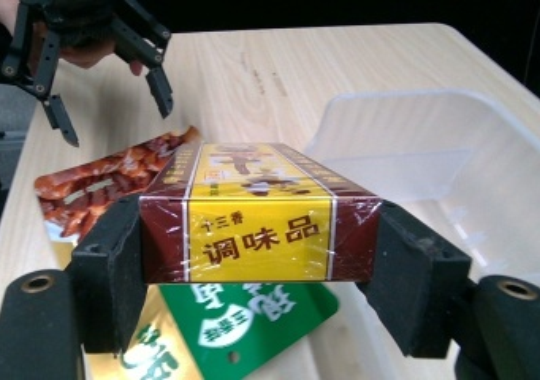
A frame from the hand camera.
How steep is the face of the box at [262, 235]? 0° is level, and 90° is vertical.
52°.
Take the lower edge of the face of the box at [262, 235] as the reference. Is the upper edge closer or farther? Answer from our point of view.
Closer.
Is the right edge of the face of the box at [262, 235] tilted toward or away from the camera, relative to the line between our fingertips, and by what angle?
Away from the camera by 1°.
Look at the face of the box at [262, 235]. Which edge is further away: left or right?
The right edge.
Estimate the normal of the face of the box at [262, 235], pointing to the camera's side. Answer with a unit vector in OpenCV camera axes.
[0.17, 0.22, -0.96]
